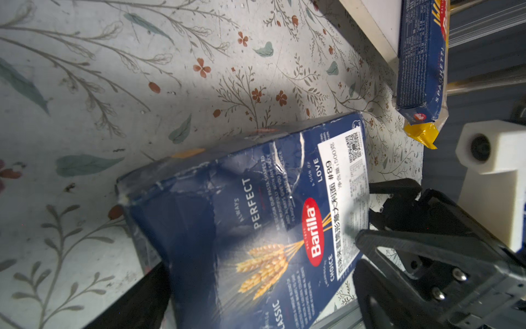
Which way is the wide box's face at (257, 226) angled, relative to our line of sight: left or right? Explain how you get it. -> Normal (right, down, forward): [0.57, 0.03, -0.82]
Result: right
